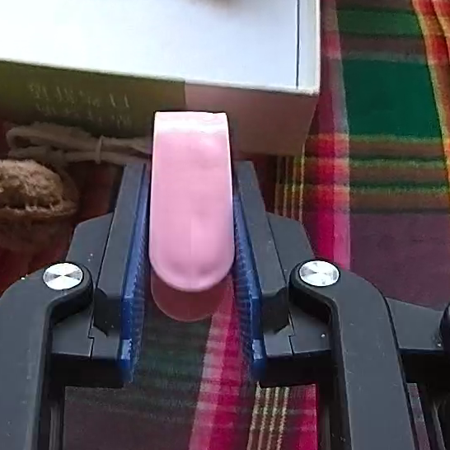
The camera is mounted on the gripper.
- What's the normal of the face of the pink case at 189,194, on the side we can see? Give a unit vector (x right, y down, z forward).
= x=0.06, y=-0.29, z=-0.95
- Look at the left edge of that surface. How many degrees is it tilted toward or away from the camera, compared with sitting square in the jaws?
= 1° away
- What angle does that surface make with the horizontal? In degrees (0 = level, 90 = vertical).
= 5°
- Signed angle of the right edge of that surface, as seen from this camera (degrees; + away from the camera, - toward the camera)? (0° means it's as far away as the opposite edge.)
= 0
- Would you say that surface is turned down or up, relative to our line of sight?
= up
